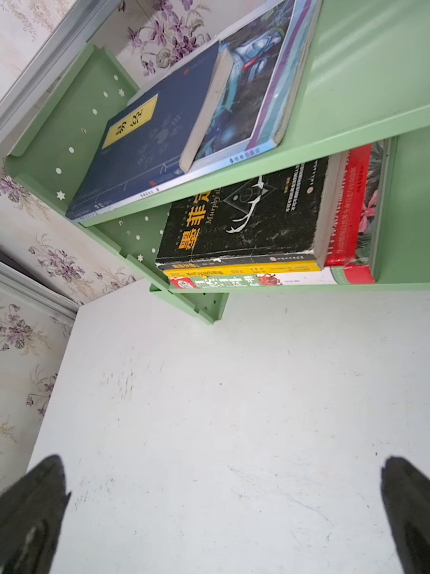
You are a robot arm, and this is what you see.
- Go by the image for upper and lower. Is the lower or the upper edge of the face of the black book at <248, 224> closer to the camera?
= The lower edge
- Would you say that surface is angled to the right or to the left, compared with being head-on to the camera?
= To the left
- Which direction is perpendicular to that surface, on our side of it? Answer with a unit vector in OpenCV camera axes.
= [-0.60, -0.45, -0.66]
